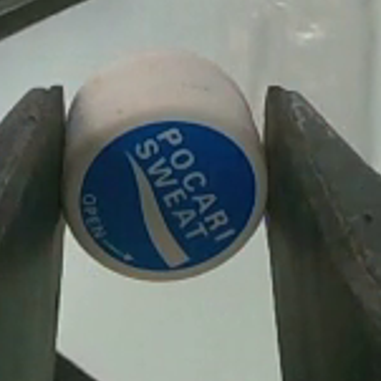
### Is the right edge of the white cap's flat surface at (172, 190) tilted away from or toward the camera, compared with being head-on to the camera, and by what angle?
4 degrees away from the camera

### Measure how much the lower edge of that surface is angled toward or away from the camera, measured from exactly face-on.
31 degrees away from the camera

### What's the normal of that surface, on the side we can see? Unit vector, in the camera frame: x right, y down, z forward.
[0.08, 0.52, -0.85]

